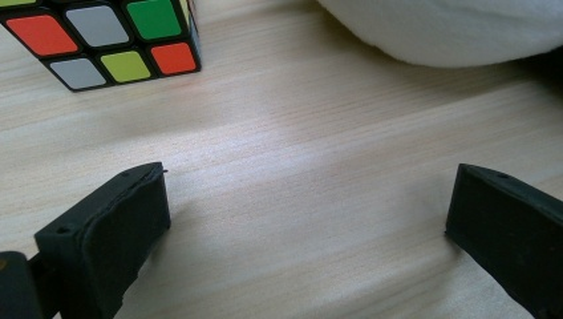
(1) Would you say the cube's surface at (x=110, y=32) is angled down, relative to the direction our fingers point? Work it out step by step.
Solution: Normal (right, down, forward): [0.16, 0.86, -0.48]
Fingers: [0.00, -0.30, 0.95]
Result: yep
